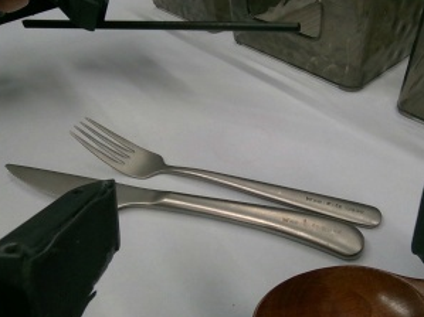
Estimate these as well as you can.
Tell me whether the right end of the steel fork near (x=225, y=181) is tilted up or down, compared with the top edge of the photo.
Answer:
down
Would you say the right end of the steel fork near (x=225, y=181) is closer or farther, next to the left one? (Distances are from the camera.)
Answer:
closer
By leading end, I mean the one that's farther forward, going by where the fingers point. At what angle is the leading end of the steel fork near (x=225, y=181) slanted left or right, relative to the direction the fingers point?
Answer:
65° left
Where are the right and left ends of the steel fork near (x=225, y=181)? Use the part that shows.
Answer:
(x=382, y=218) and (x=67, y=142)
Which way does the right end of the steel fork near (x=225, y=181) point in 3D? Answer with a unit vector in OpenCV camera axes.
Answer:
x=0.88, y=0.19, z=-0.44
